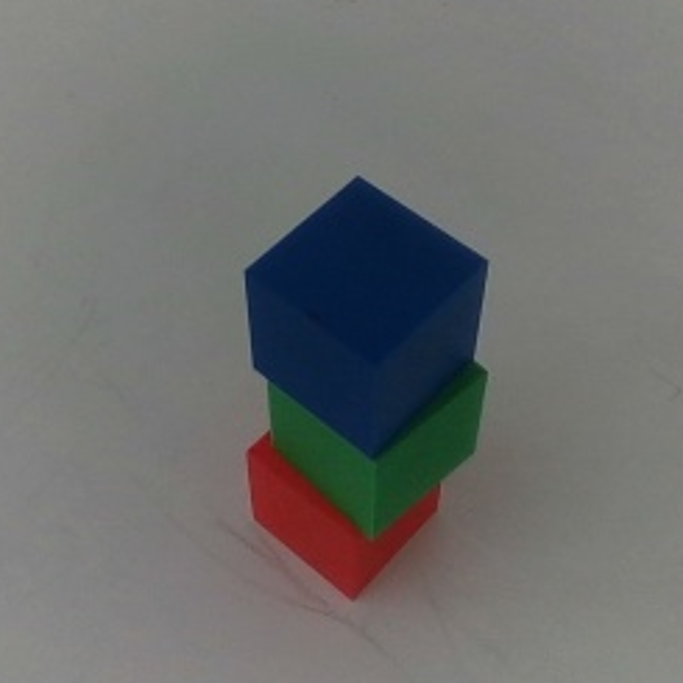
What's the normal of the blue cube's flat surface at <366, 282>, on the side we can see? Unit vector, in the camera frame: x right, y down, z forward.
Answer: x=0.01, y=-0.54, z=-0.84
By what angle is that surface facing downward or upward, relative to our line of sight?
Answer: 36° upward
